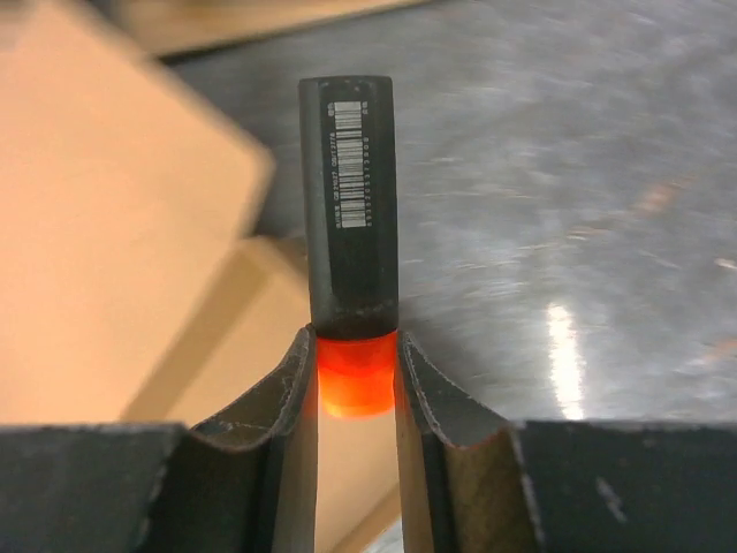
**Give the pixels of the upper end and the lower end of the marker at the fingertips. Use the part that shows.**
<346, 76> and <358, 416>

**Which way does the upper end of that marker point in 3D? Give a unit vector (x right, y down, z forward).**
[-0.03, -0.98, -0.22]

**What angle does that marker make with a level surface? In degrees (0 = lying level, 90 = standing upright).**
10 degrees

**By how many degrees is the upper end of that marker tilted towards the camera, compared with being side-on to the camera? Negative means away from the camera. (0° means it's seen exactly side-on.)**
11

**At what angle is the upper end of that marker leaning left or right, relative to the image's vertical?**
2 degrees left

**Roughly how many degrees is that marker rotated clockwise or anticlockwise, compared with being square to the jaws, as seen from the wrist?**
2 degrees anticlockwise

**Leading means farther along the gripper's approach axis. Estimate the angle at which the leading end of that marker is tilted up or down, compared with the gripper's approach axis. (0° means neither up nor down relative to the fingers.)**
53 degrees up

